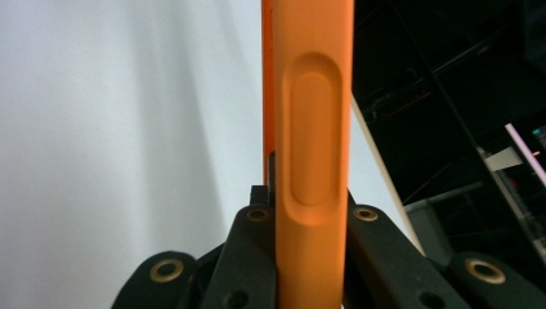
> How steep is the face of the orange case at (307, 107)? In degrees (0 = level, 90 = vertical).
66°
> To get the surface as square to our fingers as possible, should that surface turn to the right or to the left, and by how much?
Turn it to the right by 4°
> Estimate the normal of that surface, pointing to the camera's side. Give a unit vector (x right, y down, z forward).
x=-0.06, y=0.24, z=-0.97
